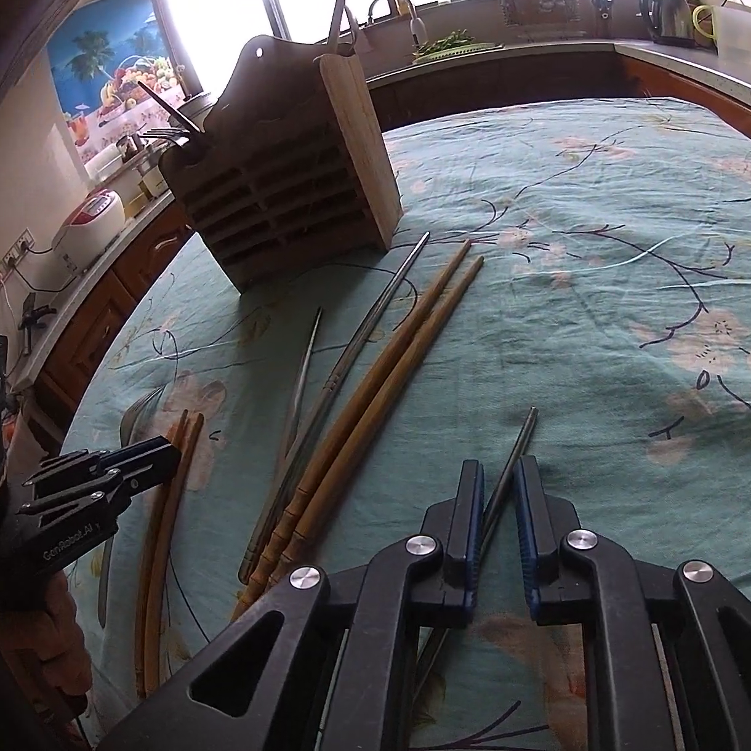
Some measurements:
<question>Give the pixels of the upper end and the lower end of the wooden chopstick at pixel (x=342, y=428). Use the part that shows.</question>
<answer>(x=472, y=243) and (x=236, y=622)</answer>
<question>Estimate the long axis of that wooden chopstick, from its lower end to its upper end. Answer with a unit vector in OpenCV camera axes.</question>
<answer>x=0.51, y=-0.75, z=0.42</answer>
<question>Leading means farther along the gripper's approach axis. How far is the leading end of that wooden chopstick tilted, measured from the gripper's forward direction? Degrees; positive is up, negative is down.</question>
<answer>39</answer>
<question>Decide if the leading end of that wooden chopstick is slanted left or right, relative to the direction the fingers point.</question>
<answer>right</answer>
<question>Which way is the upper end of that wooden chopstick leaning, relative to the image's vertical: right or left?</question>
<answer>right</answer>
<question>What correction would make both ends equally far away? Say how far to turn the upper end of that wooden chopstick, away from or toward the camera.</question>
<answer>turn it toward the camera by 22°</answer>
